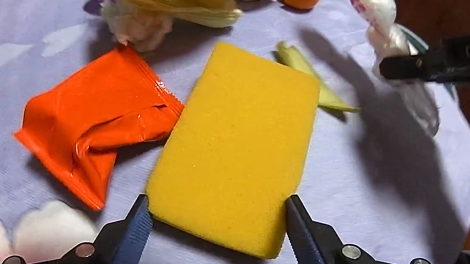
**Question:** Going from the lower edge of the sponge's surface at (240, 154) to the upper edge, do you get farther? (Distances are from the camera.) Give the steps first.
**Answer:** Normal (right, down, forward): (0.14, -0.42, -0.89)
Result: yes

